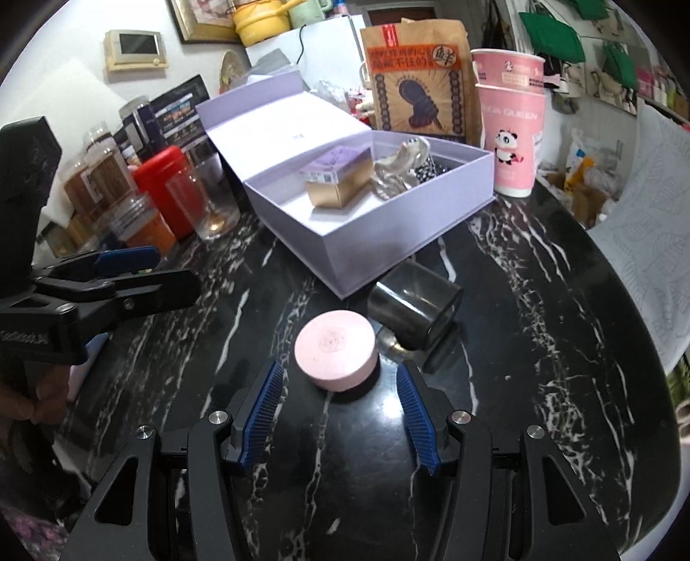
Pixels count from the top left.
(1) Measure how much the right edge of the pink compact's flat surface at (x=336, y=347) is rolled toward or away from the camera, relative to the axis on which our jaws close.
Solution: Toward the camera by 14°
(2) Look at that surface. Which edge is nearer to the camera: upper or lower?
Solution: The lower edge
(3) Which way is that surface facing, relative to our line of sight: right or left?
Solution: Left
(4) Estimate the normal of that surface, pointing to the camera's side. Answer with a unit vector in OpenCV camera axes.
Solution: x=-0.22, y=-0.71, z=-0.67
